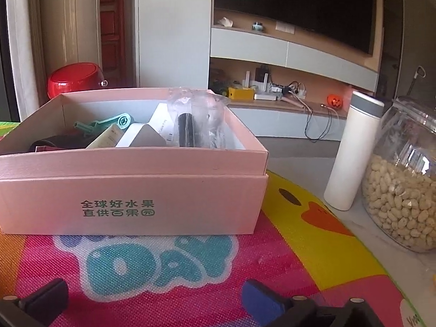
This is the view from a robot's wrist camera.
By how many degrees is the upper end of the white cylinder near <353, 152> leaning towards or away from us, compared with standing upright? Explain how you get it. Ends: upper <367, 95>; lower <334, 207>
Axis, lower to upper (right, down, forward): (0.10, -0.90, -0.43)
Up: (0.14, -0.89, -0.44)
Result: 0°
